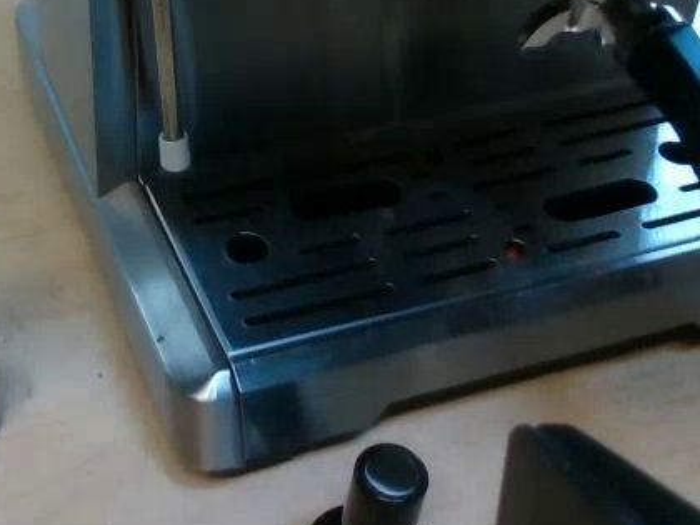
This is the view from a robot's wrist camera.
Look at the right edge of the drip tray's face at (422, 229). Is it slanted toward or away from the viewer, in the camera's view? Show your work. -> Normal (right, down, forward): x=0.15, y=-0.71, z=-0.69
Result: Away
